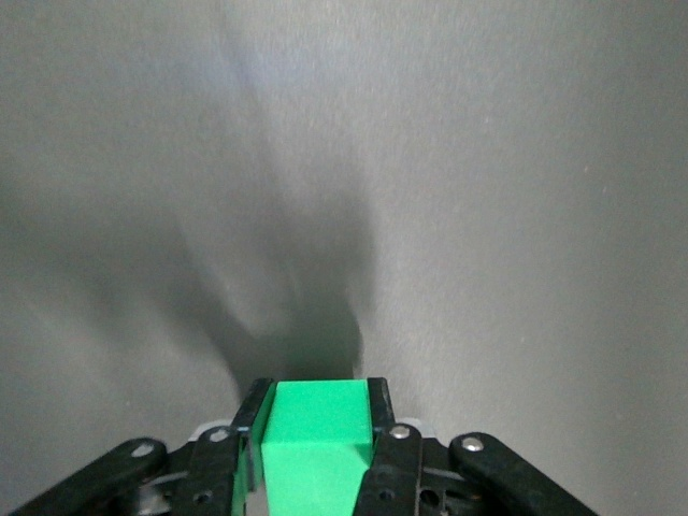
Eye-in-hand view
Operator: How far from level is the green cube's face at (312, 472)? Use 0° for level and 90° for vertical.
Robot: 6 degrees
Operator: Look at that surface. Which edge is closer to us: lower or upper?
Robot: Upper
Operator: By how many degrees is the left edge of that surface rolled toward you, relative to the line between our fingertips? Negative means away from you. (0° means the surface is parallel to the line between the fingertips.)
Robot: 0
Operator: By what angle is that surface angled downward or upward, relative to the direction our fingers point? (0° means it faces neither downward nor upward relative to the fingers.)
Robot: 9 degrees down
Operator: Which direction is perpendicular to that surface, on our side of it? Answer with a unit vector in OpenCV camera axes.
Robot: [-0.01, 0.23, -0.97]
